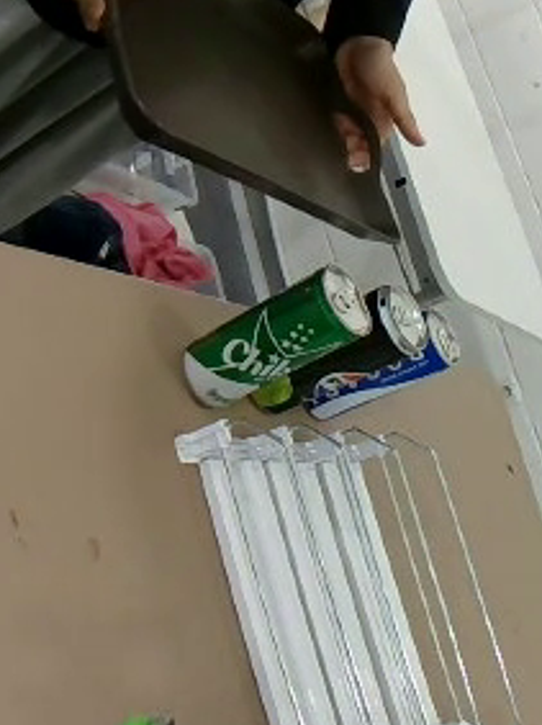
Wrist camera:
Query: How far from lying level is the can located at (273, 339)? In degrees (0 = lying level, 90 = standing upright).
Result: 88°
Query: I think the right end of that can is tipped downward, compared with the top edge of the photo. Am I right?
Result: no
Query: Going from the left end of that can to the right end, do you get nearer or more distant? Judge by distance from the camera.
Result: nearer
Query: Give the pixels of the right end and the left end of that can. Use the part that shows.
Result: (358, 294) and (189, 385)
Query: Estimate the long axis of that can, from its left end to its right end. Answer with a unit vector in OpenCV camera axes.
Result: [0.77, -0.40, -0.49]
